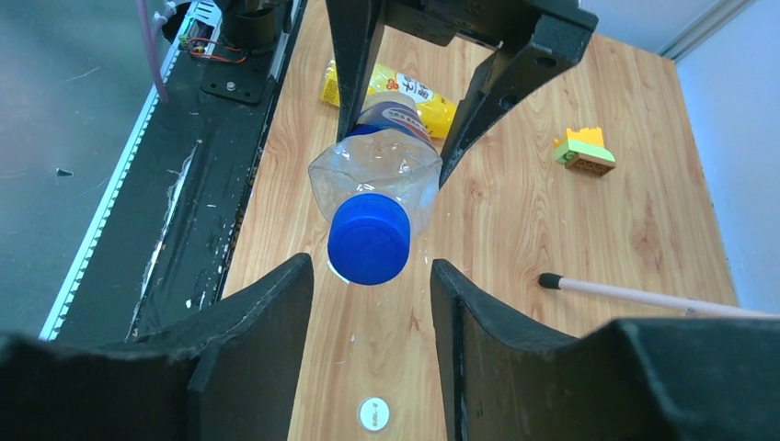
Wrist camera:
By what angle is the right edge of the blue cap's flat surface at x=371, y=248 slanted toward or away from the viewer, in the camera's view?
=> 3° toward
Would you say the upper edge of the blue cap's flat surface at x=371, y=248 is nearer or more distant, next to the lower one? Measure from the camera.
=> nearer
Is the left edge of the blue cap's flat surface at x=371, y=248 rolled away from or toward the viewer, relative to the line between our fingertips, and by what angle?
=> 0°
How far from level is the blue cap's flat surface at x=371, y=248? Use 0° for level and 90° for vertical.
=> 53°
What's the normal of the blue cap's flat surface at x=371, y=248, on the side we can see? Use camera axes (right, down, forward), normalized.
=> (0.00, 0.48, -0.88)
